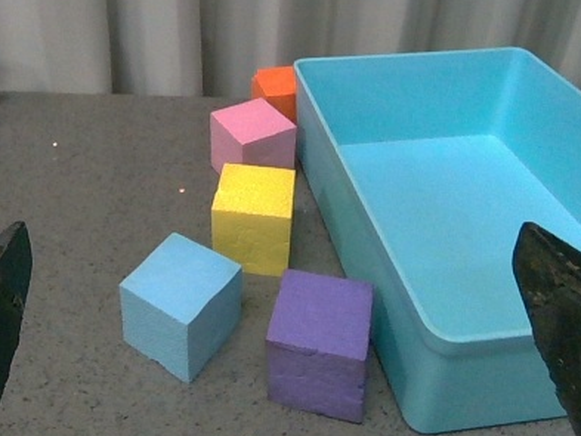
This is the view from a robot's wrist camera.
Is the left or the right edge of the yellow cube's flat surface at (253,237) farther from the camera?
the left edge
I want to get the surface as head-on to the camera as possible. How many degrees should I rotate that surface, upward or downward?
turn it 44° upward
